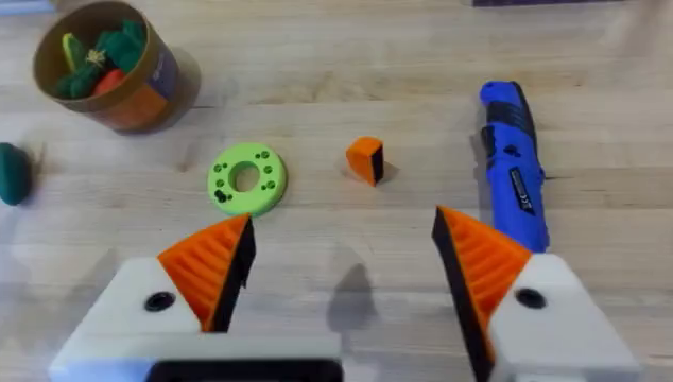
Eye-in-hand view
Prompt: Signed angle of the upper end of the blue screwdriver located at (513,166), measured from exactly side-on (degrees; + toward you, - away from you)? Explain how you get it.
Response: Ends: upper (501,79); lower (525,253)
Axis, lower to upper (right, down, forward): x=0.05, y=-0.93, z=0.36
Result: -25

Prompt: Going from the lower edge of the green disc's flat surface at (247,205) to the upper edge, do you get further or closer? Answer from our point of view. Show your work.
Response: Normal (right, down, forward): x=-0.14, y=-0.30, z=-0.94
Result: further

